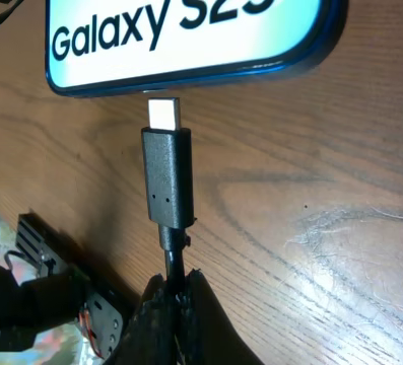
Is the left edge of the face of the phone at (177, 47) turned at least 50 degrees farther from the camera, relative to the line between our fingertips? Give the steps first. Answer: Normal (right, down, forward): [-0.55, 0.09, -0.83]
Line between the fingertips: [1.00, 0.01, 0.09]
Result: Nope.
